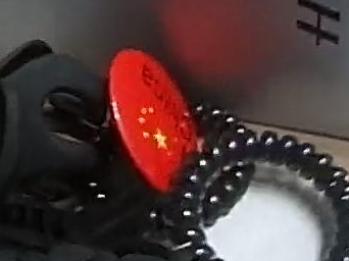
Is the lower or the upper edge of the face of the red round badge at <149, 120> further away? The upper edge.
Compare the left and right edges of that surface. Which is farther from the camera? The right edge.
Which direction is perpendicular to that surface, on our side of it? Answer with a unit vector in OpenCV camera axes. [0.81, -0.34, -0.48]
